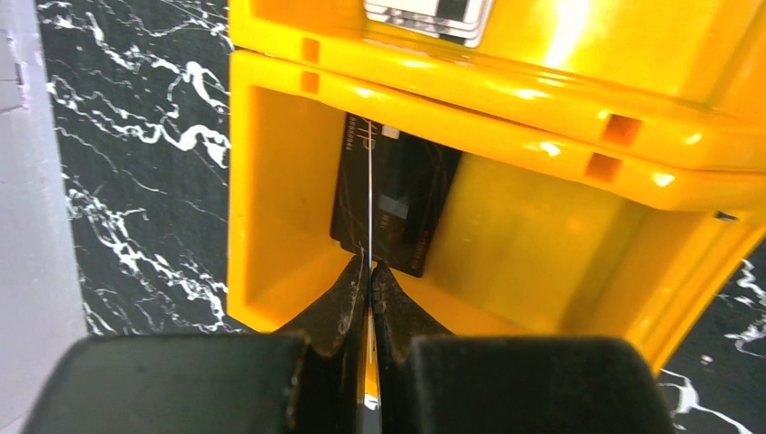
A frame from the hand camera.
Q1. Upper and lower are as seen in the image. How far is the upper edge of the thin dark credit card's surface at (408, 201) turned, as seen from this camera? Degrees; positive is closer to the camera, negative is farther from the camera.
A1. 20

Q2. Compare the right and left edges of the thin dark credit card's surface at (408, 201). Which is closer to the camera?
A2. The right edge.

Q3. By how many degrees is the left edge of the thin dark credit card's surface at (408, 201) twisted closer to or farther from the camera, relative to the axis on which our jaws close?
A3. Farther from the camera by 13°.

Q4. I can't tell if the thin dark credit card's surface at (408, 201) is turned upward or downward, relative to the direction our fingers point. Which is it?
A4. Upward.

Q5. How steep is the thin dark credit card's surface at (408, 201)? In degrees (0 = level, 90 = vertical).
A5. 14°.

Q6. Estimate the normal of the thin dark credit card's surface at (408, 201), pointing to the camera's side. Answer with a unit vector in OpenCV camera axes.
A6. (-0.21, 0.37, -0.90)

